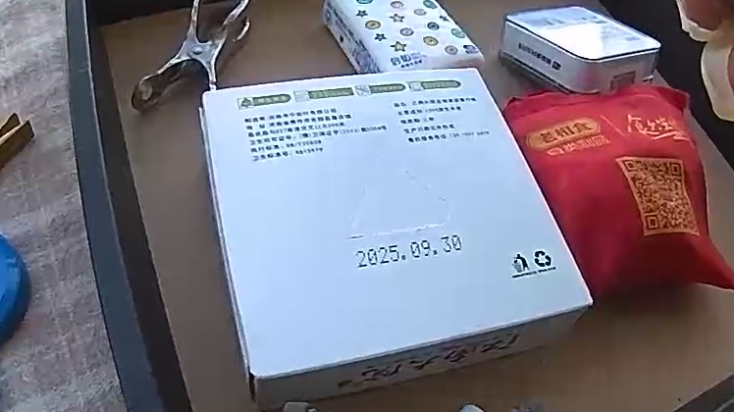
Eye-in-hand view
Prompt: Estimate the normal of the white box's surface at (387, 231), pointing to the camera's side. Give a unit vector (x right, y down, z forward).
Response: [0.16, -0.57, -0.81]

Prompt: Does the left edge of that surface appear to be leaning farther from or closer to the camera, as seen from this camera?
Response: closer to the camera

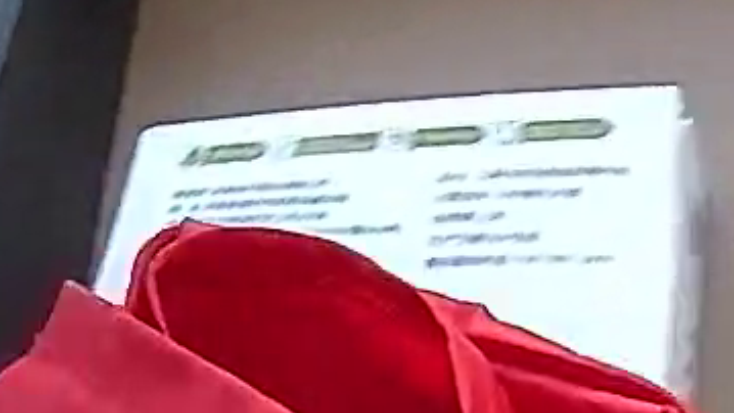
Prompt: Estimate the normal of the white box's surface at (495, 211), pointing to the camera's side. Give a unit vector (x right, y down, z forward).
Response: [-0.35, -0.52, -0.78]

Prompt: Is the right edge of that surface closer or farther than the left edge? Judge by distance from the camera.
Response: closer

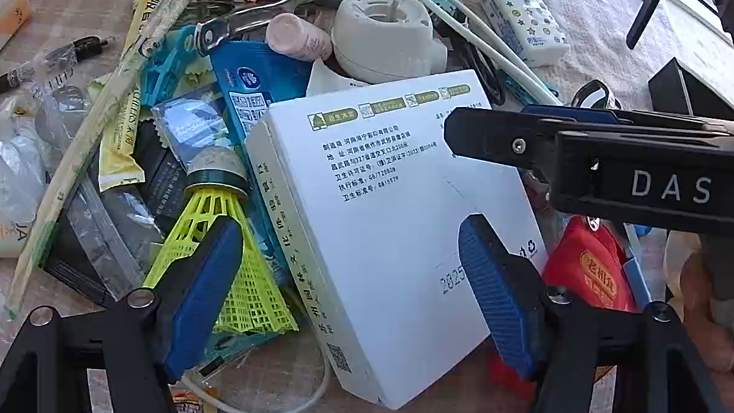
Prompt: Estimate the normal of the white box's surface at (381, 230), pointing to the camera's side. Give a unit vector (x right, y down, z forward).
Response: [0.49, -0.14, -0.86]

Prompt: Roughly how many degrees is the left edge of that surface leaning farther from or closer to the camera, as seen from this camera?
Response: 32° closer to the camera

